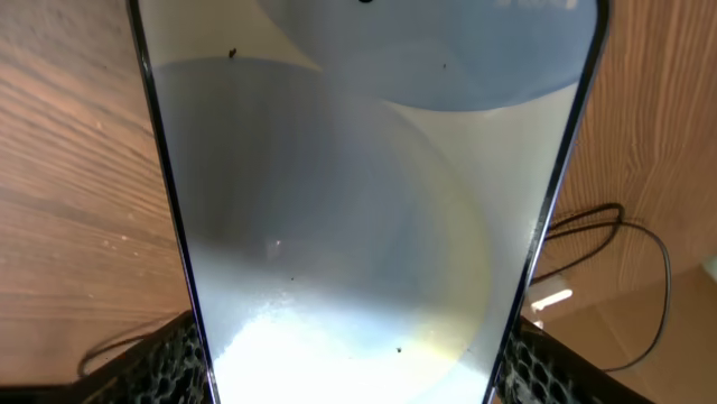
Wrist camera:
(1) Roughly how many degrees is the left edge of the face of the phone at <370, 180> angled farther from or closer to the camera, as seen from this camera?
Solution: 0°
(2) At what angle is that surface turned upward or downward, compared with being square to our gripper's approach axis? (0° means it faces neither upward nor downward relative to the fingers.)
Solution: 0°
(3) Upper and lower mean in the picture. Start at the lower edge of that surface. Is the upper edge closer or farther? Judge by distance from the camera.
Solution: Closer
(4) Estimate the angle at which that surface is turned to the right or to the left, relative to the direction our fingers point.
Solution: Left by 1°
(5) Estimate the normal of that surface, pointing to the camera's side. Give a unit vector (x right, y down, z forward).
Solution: [-0.03, 0.43, -0.90]
